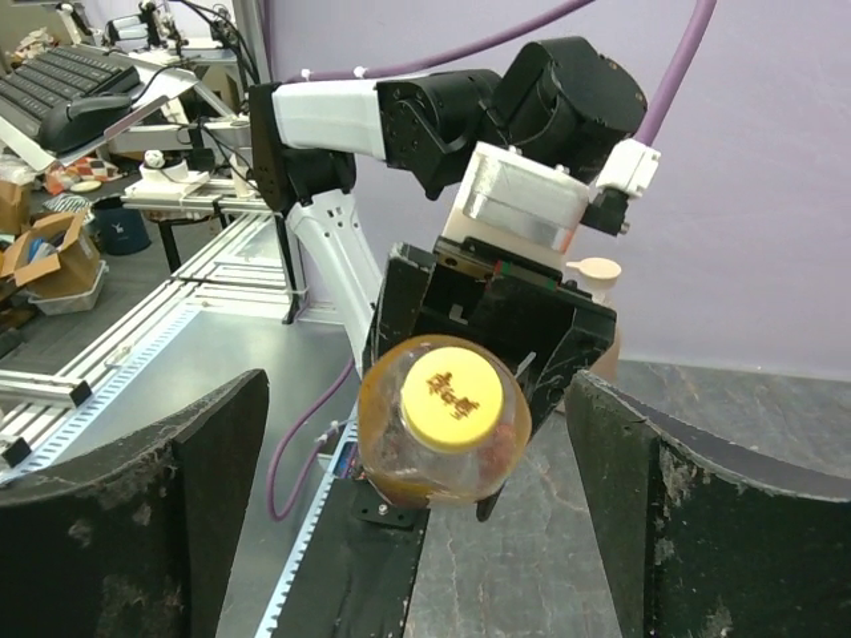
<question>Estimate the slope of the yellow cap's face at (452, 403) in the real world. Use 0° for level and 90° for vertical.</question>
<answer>36 degrees</answer>
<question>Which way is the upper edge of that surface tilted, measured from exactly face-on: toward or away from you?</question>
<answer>away</answer>
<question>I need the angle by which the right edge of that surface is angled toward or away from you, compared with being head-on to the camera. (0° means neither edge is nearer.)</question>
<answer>away by 3 degrees</answer>
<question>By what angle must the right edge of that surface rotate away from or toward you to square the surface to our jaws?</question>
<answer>0 degrees</answer>
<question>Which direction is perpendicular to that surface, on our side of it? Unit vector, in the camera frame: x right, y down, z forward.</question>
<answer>x=0.00, y=-0.31, z=-0.95</answer>
